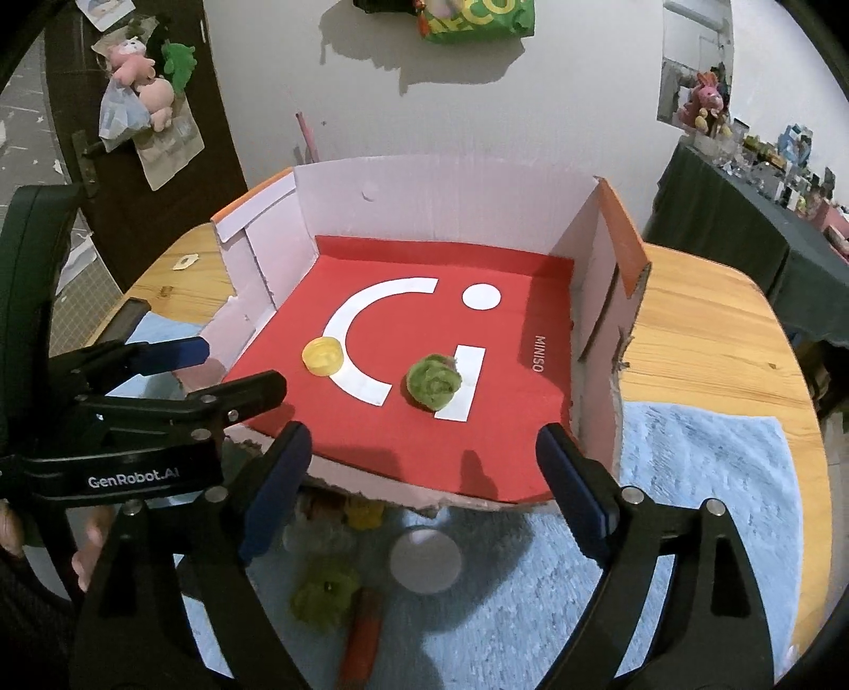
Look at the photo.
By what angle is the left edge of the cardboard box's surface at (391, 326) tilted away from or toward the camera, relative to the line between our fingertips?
away by 5°
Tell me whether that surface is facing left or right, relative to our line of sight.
left
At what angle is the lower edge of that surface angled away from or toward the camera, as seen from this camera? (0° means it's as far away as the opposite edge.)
toward by 46°
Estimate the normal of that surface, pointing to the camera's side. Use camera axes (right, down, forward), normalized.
x=-0.08, y=-0.67, z=-0.74
